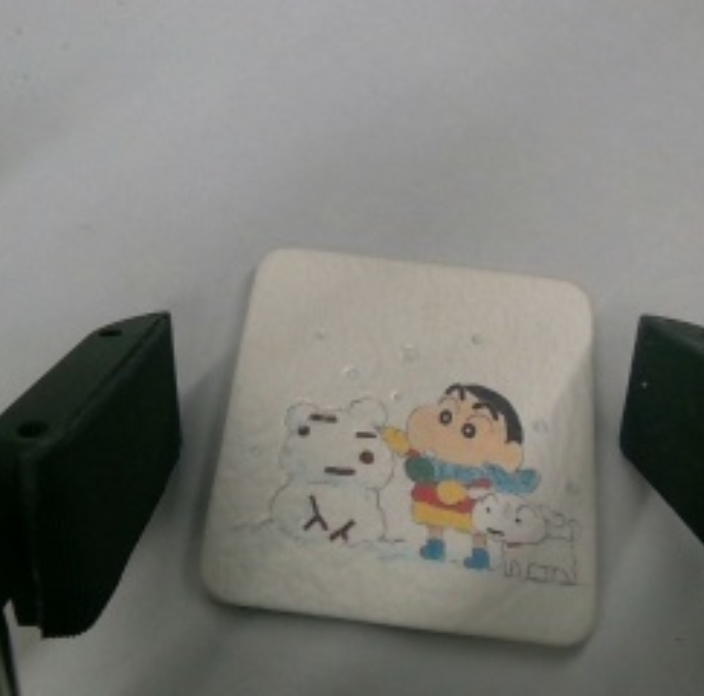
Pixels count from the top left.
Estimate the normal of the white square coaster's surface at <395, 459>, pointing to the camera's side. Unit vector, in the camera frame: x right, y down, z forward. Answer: (0.02, -0.33, -0.94)
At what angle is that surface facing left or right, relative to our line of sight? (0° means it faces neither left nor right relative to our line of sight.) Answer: 5 degrees right
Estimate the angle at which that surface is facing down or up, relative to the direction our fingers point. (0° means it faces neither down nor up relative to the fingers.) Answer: 37 degrees up
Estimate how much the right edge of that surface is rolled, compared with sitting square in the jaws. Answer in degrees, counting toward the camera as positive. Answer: -2
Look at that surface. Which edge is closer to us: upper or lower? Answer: lower
